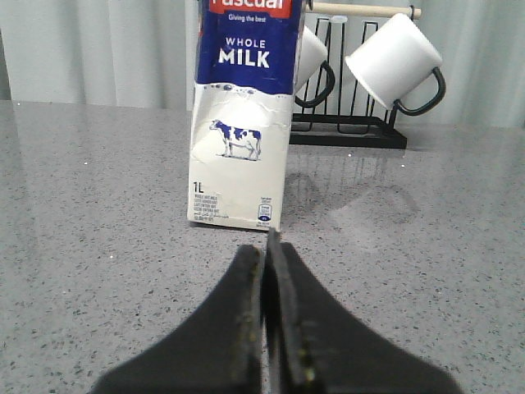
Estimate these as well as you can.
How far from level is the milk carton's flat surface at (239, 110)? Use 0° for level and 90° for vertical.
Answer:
88 degrees
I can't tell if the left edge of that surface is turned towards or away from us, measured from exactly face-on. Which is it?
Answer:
away from us
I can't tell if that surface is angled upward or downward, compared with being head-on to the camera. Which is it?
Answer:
downward
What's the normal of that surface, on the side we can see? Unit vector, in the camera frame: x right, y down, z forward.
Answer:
[-0.14, 0.37, -0.92]
